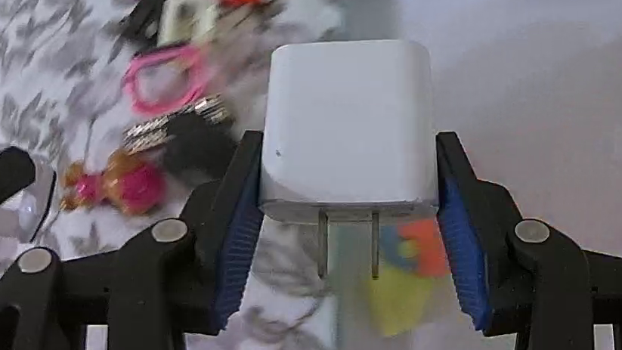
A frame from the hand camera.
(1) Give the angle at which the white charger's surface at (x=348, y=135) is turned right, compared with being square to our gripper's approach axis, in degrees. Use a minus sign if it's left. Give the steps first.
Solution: Normal (right, down, forward): x=-0.11, y=-0.10, z=-0.99
Fingers: x=0.06, y=-0.56, z=0.83
Result: -3
